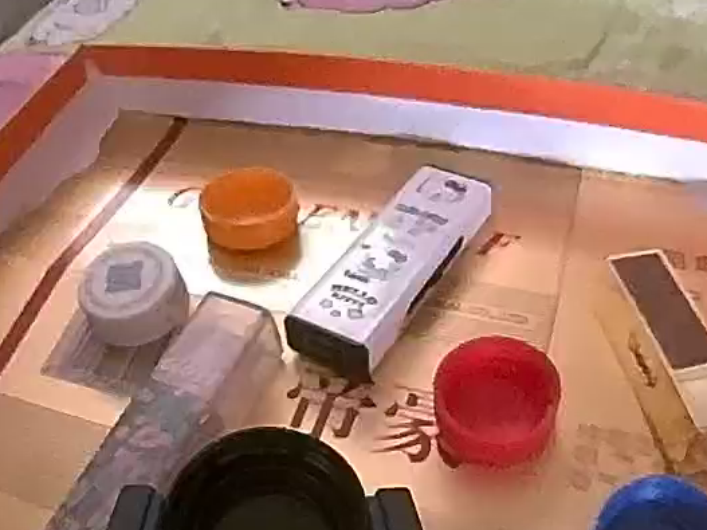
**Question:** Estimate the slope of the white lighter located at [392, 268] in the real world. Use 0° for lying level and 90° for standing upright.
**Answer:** 3 degrees.

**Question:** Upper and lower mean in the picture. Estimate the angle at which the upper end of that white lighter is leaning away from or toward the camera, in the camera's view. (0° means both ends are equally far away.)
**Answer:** 42 degrees away.

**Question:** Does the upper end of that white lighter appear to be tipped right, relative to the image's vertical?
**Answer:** Yes.

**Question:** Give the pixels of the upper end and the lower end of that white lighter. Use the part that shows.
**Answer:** [469, 169] and [313, 367]

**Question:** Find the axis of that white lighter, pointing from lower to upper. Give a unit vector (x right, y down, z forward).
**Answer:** x=0.50, y=-0.59, z=0.63

